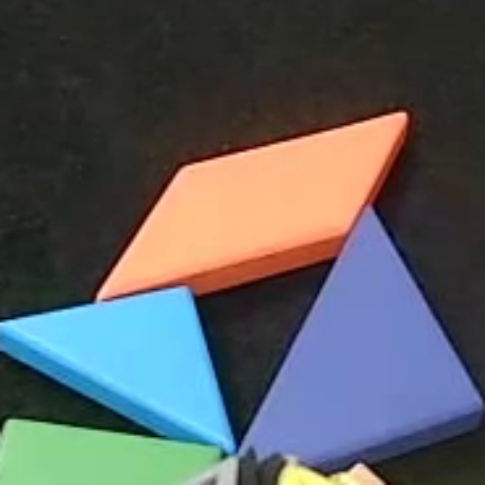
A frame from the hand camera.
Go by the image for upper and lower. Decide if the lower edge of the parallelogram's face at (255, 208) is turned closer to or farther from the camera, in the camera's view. Closer
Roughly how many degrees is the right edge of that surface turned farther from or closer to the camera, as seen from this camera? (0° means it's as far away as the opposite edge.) 0°
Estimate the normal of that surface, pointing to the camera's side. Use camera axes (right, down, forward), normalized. (-0.01, -0.66, -0.75)
